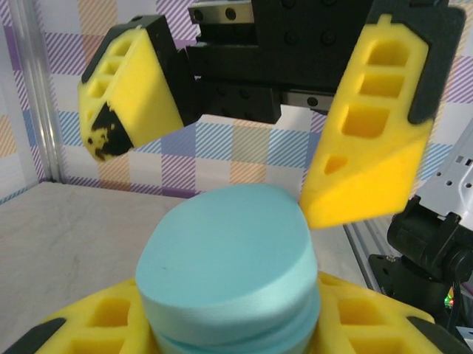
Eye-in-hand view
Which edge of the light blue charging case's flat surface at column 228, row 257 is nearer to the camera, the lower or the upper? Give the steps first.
Normal (right, down, forward): x=-0.16, y=-0.90, z=-0.40
Result: the lower edge
